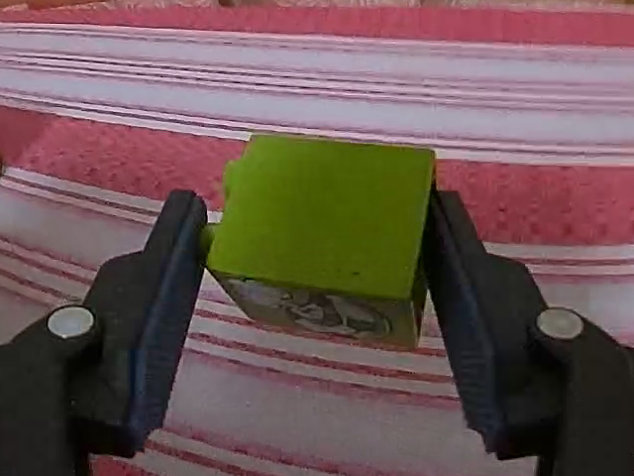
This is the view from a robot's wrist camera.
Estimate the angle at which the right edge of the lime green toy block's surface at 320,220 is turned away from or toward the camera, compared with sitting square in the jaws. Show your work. Normal (right, down, forward): [-0.11, -0.39, -0.91]
Line between the fingertips: [1.00, 0.00, 0.01]
Result: Toward by 7 degrees.
